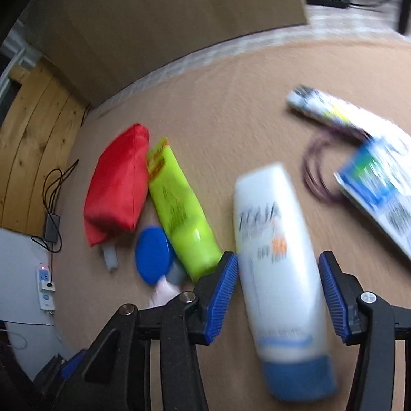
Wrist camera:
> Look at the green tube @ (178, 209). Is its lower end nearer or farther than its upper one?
Nearer
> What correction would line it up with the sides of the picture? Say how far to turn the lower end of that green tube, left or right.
Turn it 23° left
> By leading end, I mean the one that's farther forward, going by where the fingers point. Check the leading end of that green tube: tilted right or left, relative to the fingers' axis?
Left
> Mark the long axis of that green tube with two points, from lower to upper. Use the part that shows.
(210, 275) and (153, 141)
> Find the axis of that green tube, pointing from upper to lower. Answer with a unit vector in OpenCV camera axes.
[0.38, 0.67, -0.64]
